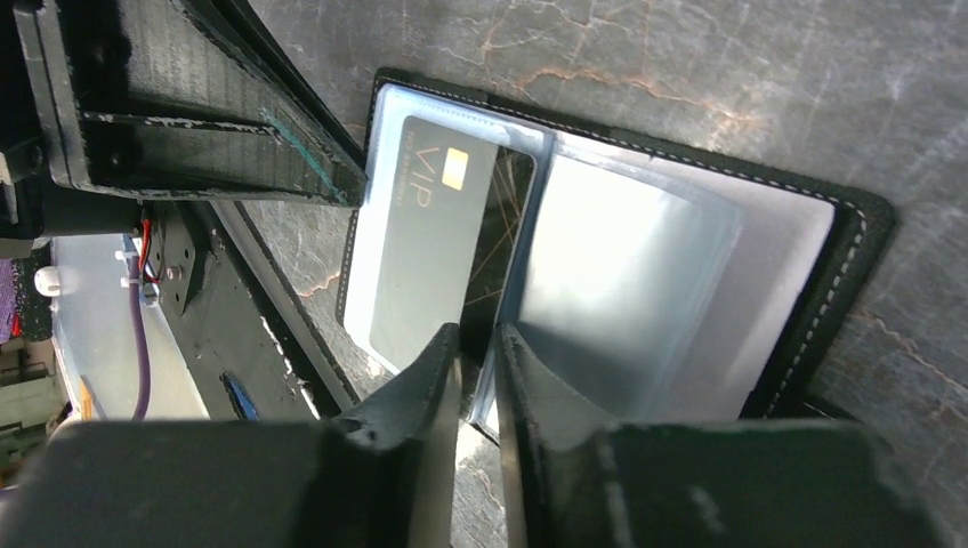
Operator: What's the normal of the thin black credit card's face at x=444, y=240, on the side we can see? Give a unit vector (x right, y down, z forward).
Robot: x=-0.64, y=0.14, z=-0.75
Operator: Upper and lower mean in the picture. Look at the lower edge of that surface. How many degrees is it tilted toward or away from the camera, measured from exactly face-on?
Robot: 7° away
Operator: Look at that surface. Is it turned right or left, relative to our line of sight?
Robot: Left
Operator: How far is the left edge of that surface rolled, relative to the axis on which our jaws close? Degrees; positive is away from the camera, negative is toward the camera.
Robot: 40
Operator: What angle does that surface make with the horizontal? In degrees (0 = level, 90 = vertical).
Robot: 1°
